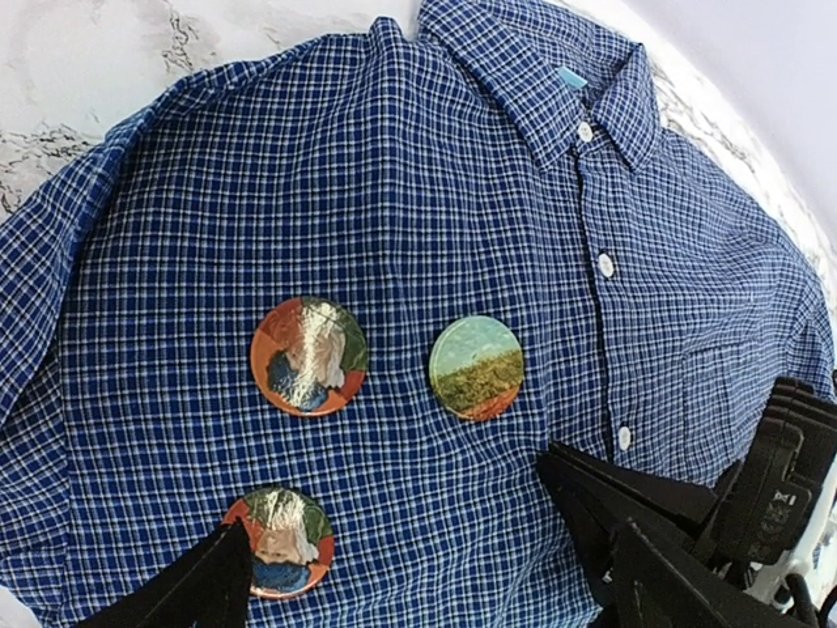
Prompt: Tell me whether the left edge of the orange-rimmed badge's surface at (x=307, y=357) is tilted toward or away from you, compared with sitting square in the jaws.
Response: toward

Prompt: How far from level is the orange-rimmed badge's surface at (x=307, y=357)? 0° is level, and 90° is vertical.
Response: 1 degree

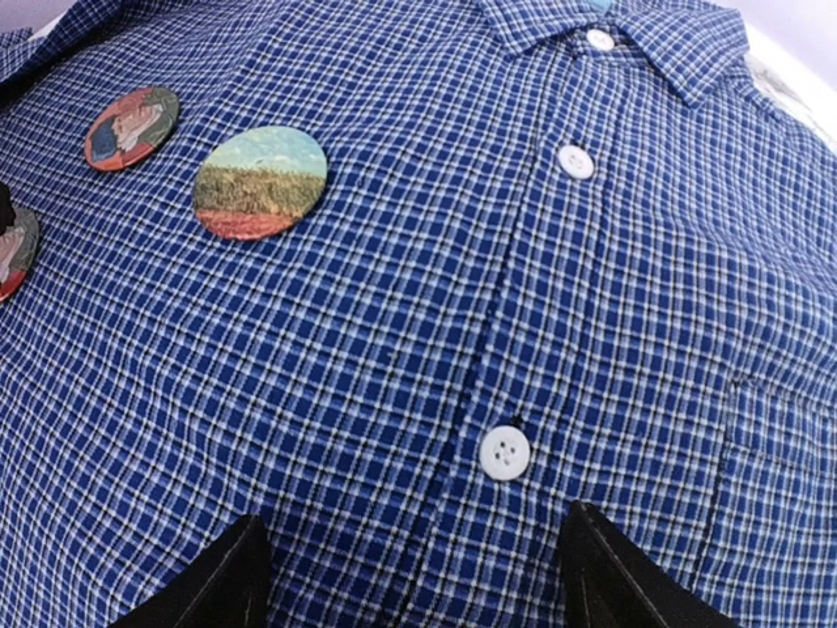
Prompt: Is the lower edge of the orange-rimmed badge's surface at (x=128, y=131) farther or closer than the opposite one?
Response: closer

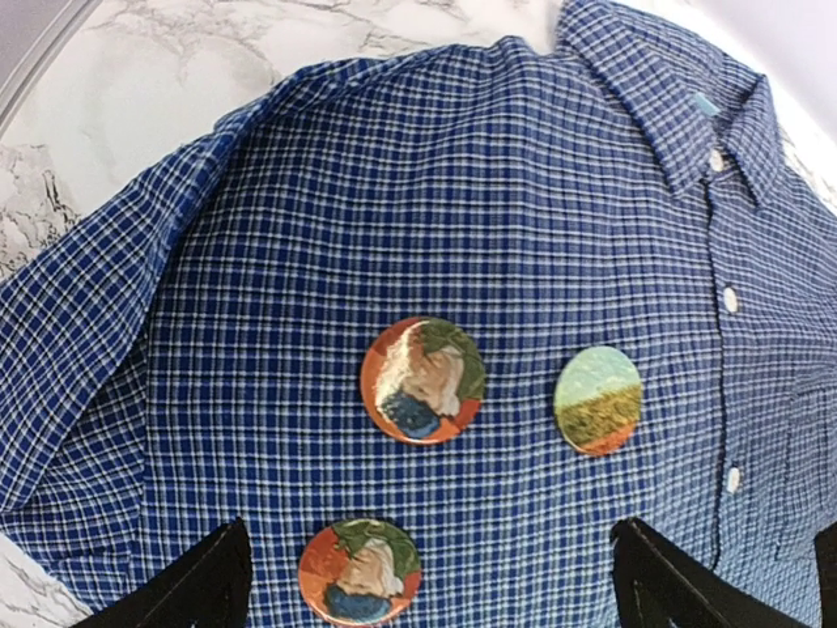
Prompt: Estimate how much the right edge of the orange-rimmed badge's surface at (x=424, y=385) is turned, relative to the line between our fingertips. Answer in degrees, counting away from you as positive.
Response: 16

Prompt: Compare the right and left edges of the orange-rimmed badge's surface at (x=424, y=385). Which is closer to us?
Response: left

